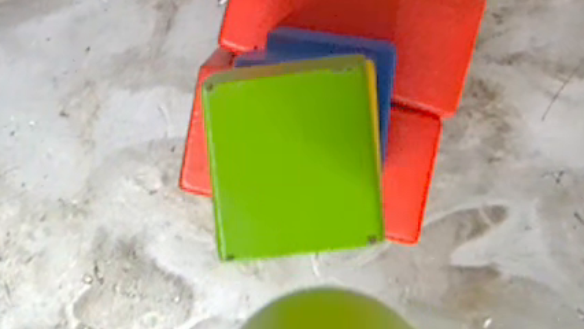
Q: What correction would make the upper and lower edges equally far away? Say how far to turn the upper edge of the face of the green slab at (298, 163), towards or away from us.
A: turn it away from us by 16 degrees
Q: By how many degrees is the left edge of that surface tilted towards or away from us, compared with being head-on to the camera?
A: away by 5 degrees
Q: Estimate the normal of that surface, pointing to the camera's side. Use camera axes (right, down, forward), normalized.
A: (-0.09, 0.27, -0.96)
